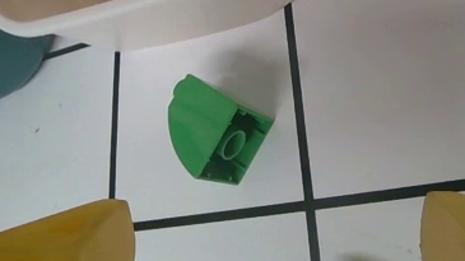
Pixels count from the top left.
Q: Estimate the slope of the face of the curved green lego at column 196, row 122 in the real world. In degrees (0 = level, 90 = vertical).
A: 1 degree
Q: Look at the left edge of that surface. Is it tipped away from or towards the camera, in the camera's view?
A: away
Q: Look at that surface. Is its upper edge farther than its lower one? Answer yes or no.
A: yes
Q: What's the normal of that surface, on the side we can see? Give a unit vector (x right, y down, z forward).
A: (-0.49, -0.17, -0.86)
